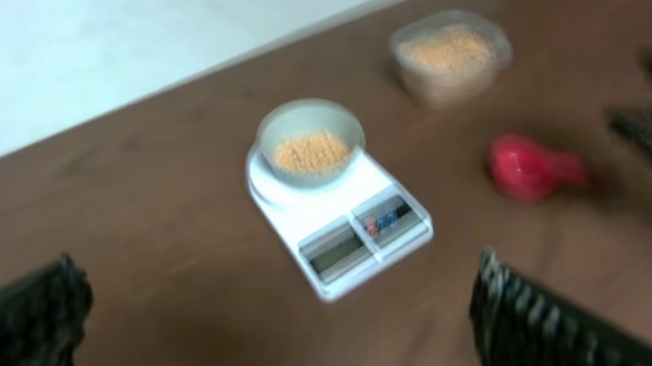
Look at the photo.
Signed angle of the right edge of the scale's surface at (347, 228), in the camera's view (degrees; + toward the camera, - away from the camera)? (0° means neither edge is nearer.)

-9

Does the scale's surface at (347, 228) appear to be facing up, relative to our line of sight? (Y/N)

Y

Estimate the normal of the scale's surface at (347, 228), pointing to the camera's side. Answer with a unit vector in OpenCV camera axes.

[0.09, -0.56, -0.82]

